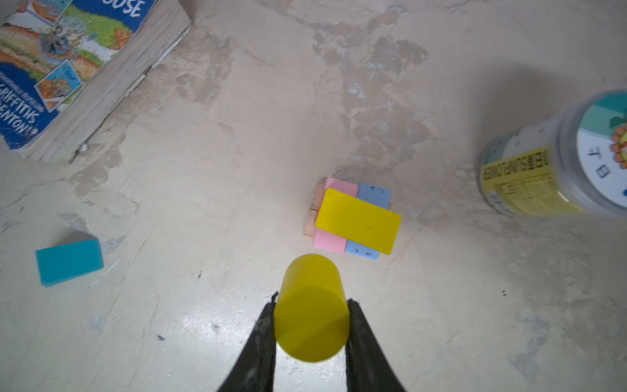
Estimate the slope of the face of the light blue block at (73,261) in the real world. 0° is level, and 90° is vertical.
47°.
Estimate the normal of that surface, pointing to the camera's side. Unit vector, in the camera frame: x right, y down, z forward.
x=0.71, y=-0.29, z=-0.64
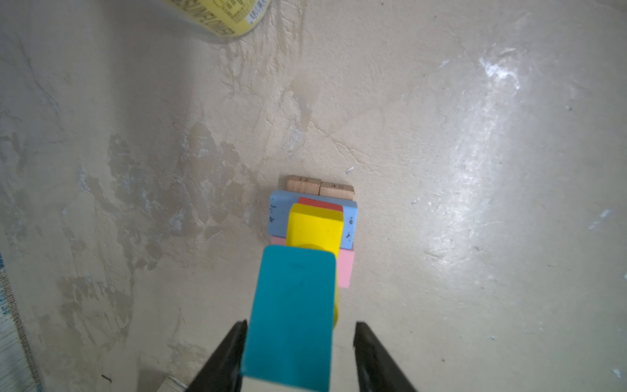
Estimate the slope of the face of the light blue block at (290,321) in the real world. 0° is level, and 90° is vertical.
45°.
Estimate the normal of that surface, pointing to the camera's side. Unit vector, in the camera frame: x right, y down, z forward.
x=0.03, y=-0.46, z=-0.89
